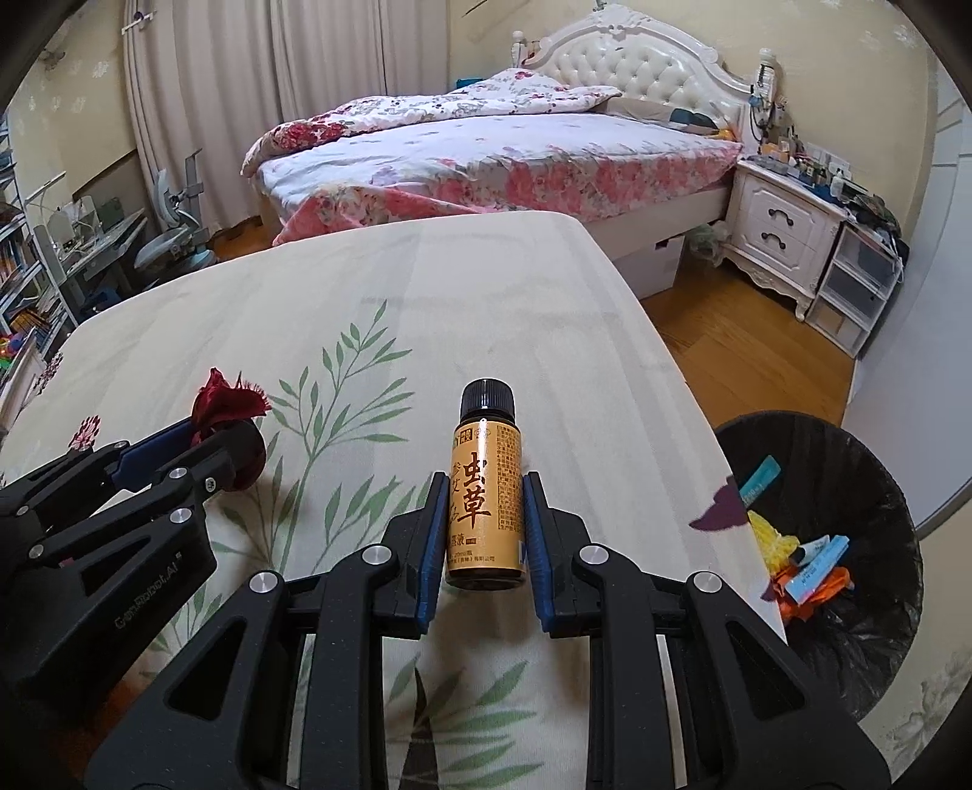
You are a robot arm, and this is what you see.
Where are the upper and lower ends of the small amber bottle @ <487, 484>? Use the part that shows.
<491, 378> and <482, 590>
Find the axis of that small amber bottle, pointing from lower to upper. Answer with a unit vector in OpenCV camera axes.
(0.04, -0.75, 0.66)
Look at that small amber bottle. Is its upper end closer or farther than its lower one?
farther
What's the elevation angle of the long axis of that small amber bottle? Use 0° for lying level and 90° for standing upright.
1 degree
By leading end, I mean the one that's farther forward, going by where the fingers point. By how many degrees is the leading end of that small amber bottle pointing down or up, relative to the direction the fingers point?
34 degrees up
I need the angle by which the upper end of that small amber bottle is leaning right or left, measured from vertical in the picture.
2 degrees right
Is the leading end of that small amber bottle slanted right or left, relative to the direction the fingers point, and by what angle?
2 degrees right
